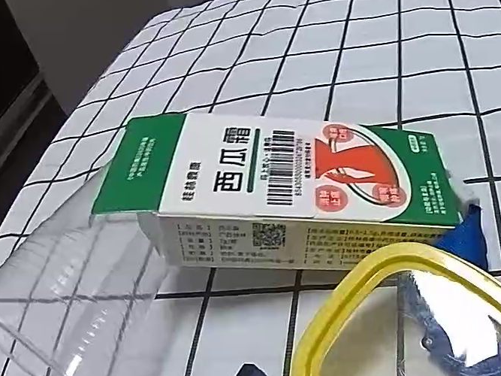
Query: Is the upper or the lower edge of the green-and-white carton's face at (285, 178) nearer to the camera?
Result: Lower
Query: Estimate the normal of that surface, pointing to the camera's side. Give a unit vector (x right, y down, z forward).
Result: (-0.01, -0.69, -0.72)
